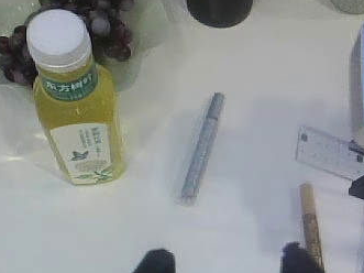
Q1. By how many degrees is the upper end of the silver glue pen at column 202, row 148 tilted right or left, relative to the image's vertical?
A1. 17° right.

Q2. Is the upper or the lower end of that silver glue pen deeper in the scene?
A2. Upper.

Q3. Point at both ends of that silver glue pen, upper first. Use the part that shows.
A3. column 220, row 92 and column 185, row 204

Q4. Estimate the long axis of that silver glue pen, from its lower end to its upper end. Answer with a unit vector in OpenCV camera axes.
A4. (0.28, -0.86, 0.42)

